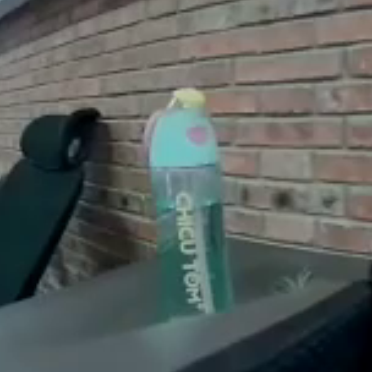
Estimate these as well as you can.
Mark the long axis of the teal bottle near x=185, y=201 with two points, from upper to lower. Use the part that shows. x=180, y=89 and x=199, y=315
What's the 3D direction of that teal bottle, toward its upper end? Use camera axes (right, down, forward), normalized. [-0.07, -0.99, -0.11]
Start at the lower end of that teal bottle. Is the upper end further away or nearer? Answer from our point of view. nearer
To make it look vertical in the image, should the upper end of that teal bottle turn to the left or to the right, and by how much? turn it 5° right
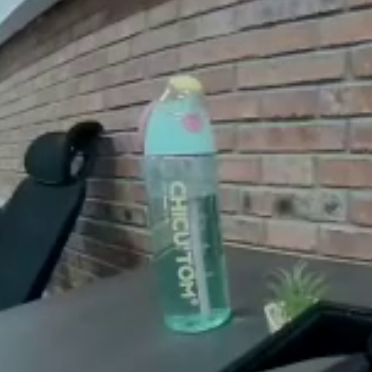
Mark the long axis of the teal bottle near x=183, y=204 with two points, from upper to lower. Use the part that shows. x=177, y=76 and x=201, y=331
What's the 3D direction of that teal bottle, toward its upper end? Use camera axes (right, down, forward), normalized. [-0.08, -0.99, -0.06]
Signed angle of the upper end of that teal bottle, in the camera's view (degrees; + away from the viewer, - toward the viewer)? -7
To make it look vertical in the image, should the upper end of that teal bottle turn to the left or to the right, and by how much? turn it 5° right
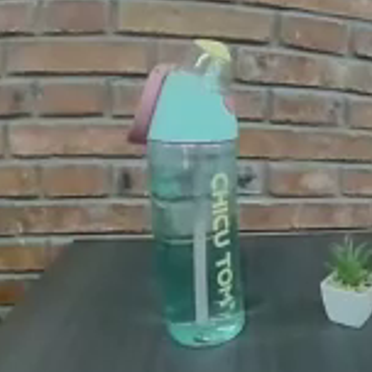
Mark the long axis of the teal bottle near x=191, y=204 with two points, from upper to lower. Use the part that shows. x=191, y=61 and x=209, y=344
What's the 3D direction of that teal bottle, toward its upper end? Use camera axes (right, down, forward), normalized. [-0.05, -0.98, -0.22]
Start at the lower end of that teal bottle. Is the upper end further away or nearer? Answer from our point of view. nearer
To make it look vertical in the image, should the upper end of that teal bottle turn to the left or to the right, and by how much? turn it 4° right
